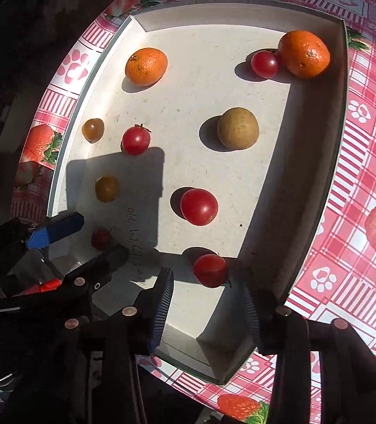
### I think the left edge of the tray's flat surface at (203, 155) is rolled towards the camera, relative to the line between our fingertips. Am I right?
No.

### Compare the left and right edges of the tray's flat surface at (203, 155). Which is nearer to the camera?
The right edge.

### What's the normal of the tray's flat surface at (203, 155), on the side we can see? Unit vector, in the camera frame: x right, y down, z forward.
(-0.39, 0.01, -0.92)

